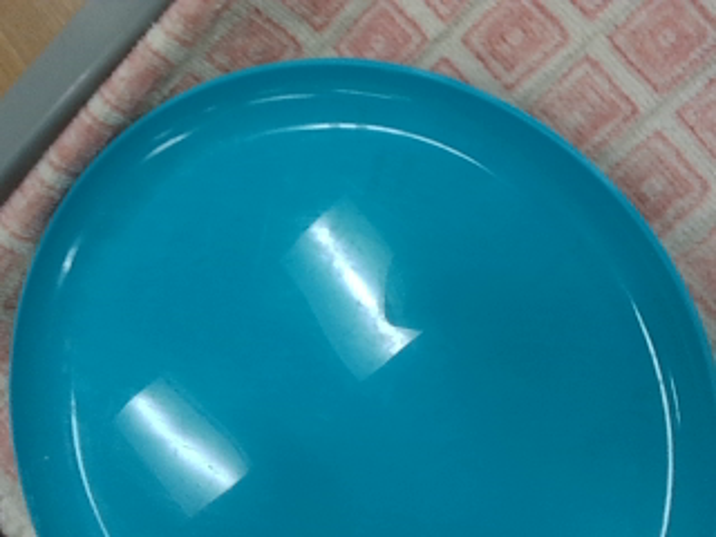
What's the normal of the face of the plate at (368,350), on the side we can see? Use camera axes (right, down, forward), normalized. x=-0.33, y=0.05, z=-0.94
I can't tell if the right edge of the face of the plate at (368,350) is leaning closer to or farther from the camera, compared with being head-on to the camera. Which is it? closer
